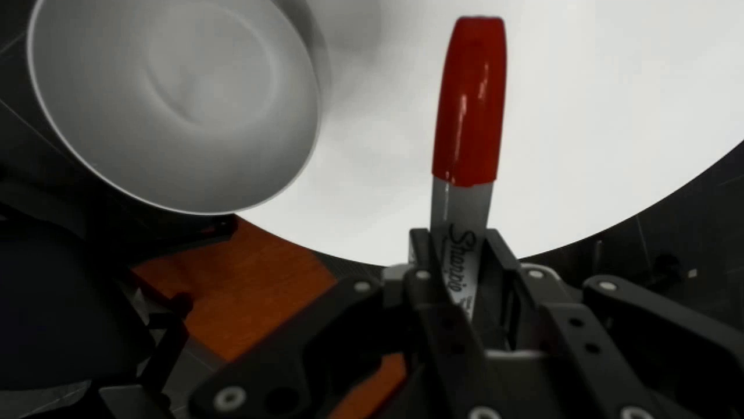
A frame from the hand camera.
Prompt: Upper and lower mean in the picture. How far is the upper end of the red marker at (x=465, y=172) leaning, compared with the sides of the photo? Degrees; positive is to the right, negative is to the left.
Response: 5

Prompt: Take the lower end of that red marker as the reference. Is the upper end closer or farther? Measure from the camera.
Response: closer

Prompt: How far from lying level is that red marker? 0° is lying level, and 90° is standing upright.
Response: 15 deg

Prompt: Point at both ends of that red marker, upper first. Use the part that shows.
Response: (x=479, y=17) and (x=453, y=316)

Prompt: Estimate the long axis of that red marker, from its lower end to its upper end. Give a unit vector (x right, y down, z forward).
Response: (0.00, -0.93, -0.38)

